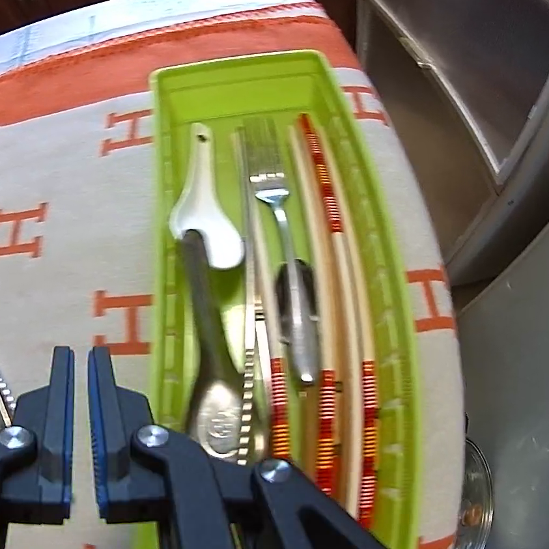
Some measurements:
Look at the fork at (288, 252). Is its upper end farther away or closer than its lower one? Farther away
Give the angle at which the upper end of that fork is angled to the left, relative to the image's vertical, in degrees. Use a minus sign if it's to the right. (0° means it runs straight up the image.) 13
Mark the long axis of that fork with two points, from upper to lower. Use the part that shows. (251, 122) and (310, 385)
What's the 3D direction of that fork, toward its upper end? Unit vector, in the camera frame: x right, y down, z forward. (-0.17, -0.87, 0.46)
